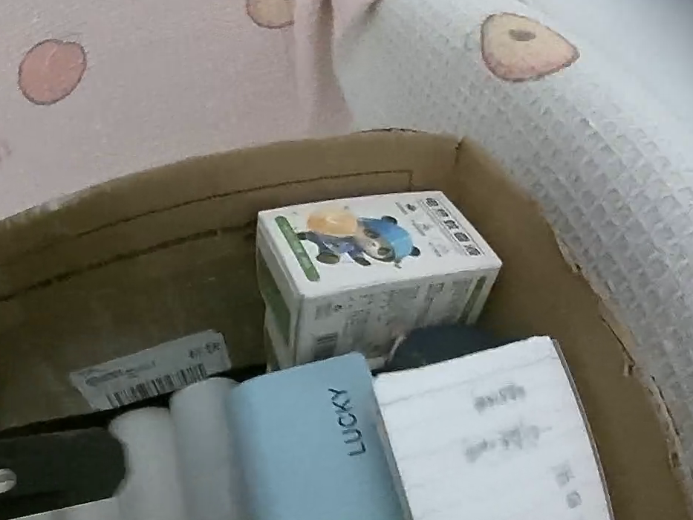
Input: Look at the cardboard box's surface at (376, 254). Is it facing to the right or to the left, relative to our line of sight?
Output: to the right
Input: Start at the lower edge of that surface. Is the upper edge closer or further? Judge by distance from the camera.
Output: further
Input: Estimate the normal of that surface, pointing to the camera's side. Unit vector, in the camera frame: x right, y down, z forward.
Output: [0.14, -0.68, -0.72]
